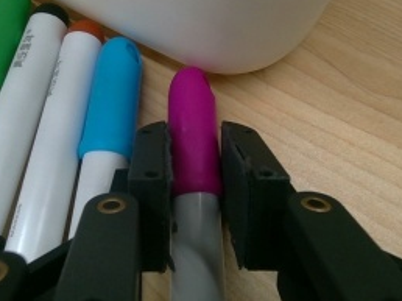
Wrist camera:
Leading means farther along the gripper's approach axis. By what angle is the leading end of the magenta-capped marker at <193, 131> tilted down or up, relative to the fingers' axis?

up by 35 degrees

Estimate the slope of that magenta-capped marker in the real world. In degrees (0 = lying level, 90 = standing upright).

8 degrees

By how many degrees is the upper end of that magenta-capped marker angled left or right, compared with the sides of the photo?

left by 5 degrees

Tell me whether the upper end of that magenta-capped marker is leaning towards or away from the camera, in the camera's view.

away from the camera

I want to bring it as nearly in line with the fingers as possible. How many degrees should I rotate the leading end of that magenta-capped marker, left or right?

turn it right by 1 degree

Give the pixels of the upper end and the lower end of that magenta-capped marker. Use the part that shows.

<188, 67> and <198, 195>

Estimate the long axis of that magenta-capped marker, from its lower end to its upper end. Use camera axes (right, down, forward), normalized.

[-0.08, -0.84, 0.53]

